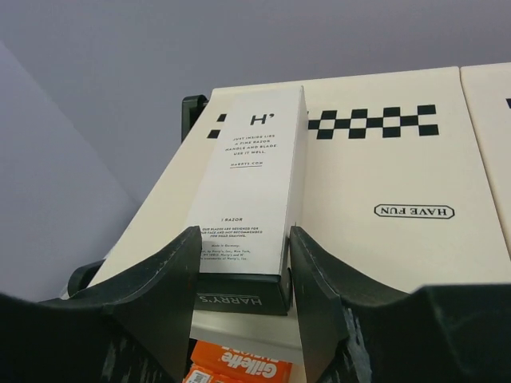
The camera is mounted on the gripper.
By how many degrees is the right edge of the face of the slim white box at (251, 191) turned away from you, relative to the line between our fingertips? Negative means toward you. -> -14
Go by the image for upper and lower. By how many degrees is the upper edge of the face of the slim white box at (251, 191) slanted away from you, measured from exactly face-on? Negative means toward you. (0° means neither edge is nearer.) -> 44
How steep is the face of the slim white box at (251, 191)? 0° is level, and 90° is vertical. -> 1°
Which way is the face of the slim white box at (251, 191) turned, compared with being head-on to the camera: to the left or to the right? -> to the left
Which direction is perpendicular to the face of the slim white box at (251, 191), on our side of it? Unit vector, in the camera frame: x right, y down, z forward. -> x=-0.25, y=-0.68, z=-0.69
